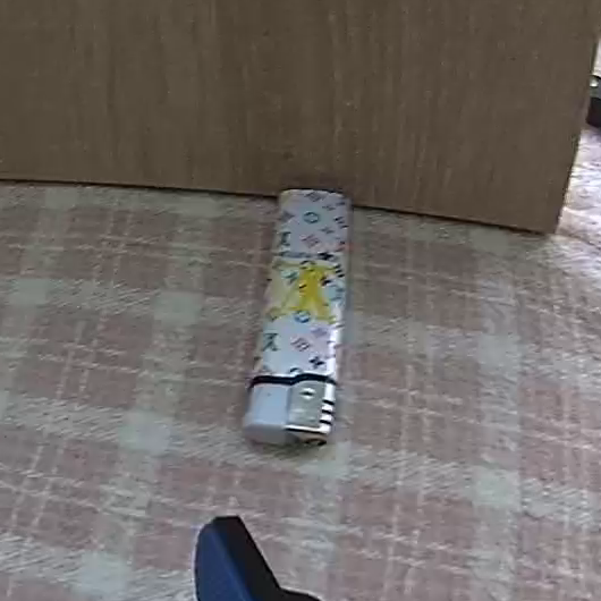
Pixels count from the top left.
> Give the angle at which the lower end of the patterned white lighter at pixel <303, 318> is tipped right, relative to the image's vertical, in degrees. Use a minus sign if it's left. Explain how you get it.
Ends: lower <284, 446>; upper <315, 189>
Result: -7
